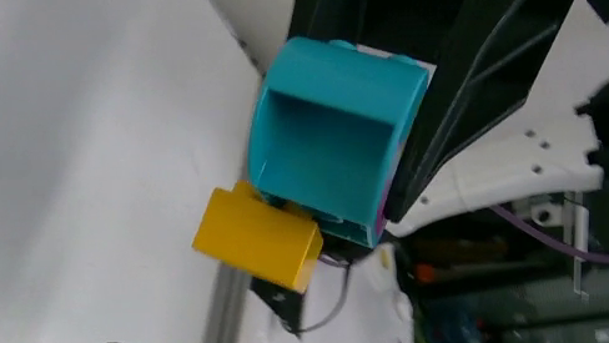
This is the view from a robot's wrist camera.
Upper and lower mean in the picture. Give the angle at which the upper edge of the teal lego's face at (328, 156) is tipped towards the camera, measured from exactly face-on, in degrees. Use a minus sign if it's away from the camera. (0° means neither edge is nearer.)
0

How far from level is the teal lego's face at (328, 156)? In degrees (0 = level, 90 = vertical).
88°

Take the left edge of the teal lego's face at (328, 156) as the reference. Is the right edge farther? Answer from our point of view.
no

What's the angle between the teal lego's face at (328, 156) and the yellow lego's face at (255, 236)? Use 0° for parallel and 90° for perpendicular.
21°

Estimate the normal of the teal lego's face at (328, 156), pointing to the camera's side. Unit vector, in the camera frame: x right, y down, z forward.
x=-0.37, y=0.03, z=-0.93

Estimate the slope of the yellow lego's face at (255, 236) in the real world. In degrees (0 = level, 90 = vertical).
70°

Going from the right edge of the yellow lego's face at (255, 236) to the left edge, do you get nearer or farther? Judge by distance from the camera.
farther

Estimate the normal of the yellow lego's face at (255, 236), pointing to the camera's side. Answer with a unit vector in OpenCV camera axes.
x=-0.11, y=-0.24, z=-0.97

